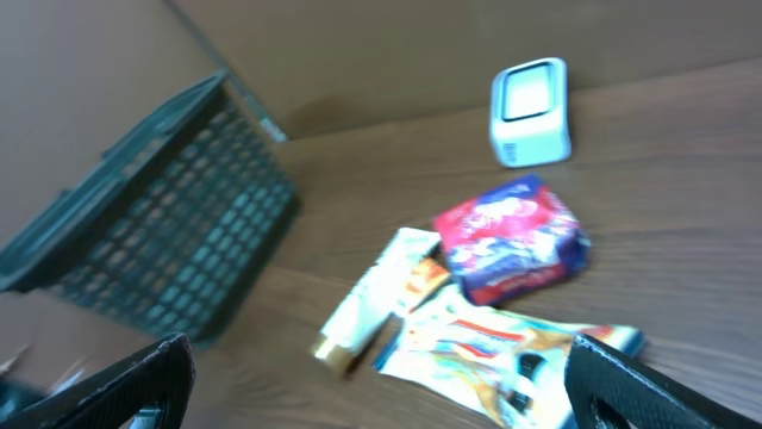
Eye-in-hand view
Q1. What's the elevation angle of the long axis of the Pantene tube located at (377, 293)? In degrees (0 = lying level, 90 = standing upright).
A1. 4°

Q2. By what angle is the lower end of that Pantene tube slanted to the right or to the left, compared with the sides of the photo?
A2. 36° left

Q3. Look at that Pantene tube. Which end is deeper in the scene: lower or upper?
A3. upper

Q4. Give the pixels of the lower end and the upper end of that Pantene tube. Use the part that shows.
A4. (325, 365) and (425, 225)

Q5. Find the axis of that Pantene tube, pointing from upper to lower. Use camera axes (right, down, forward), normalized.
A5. [-0.57, 0.71, -0.41]

